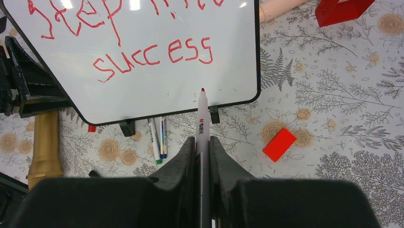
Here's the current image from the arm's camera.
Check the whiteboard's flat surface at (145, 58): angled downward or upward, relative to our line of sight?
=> down
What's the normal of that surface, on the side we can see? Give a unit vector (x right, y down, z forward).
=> [0.02, 0.62, -0.78]
